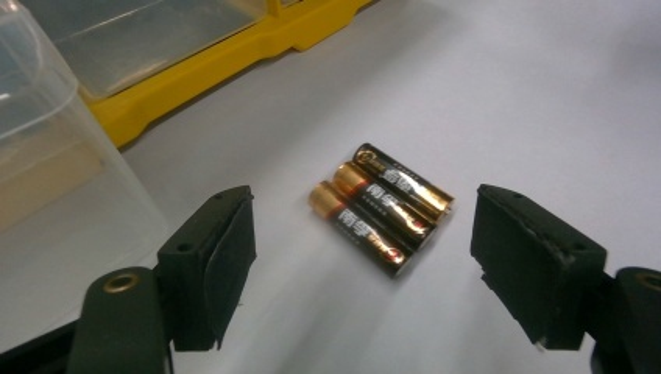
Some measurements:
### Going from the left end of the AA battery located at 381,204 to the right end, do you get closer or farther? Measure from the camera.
closer

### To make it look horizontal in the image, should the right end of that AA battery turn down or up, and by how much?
turn it 39 deg up

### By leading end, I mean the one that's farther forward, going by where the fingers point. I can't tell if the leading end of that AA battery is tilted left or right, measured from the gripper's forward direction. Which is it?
left

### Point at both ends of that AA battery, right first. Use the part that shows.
426,240 and 338,170

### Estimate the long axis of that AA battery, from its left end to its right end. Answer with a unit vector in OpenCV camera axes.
(0.70, 0.58, -0.42)

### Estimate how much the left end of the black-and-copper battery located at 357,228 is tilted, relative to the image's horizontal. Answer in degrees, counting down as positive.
-39

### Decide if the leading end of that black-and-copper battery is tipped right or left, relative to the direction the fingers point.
left

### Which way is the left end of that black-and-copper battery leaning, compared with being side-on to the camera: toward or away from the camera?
away from the camera

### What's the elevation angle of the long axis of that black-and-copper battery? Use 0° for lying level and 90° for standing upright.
4 deg

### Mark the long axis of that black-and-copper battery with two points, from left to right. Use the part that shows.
312,191 and 404,266

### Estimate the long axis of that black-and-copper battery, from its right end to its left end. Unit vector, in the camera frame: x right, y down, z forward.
(-0.70, -0.54, 0.46)

